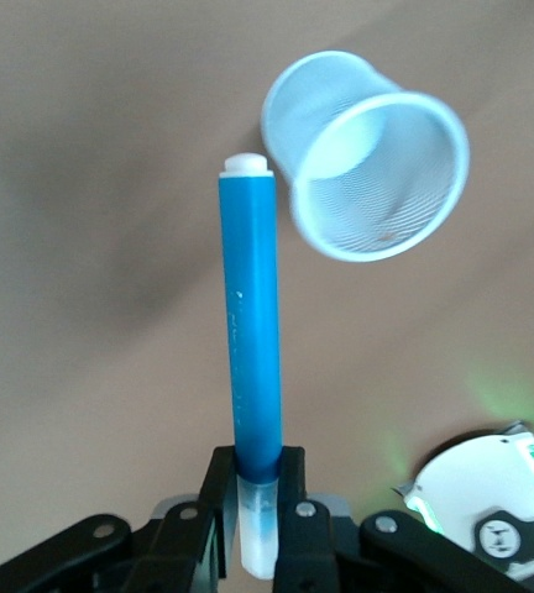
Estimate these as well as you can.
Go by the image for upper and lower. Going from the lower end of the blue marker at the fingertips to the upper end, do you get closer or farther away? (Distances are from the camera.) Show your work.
Ends: upper (x=247, y=153); lower (x=260, y=579)
Axis, lower to upper (right, down, forward): [-0.02, -0.97, -0.23]
Result: closer
